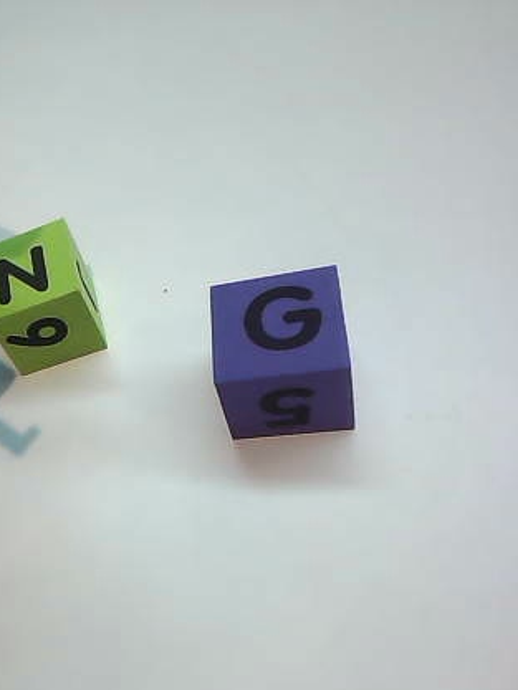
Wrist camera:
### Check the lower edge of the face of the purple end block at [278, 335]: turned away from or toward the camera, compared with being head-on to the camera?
Toward

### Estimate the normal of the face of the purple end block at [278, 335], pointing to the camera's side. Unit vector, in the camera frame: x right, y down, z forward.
x=-0.12, y=-0.55, z=-0.82

